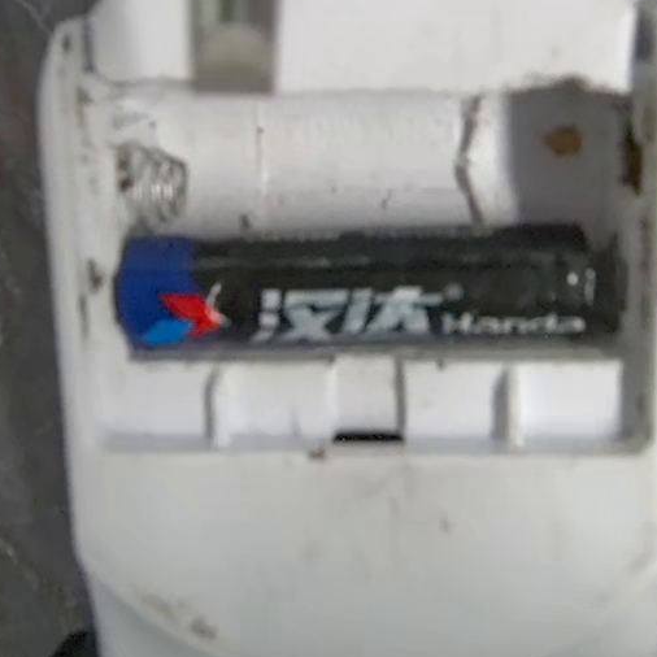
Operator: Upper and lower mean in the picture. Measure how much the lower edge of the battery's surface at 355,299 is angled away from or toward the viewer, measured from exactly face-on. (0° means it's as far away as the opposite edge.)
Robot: Away by 18 degrees.
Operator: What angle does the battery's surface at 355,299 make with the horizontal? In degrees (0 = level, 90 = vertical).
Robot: 5 degrees.
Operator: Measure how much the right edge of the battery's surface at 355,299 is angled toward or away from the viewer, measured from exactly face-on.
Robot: Toward by 2 degrees.
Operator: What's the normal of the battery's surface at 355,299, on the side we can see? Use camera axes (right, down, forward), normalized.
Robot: (-0.07, 0.34, -0.94)
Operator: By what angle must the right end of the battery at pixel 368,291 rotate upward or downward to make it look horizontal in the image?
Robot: Turn it down by 1 degree.
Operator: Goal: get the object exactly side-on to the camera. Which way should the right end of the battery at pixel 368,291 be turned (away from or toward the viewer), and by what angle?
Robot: Turn it away from the viewer by 2 degrees.
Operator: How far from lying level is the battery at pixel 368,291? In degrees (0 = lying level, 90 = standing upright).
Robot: 4 degrees.
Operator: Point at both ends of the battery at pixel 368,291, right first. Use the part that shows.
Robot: 620,286 and 114,296
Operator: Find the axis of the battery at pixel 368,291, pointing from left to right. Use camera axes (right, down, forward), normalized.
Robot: (1.00, -0.01, -0.07)
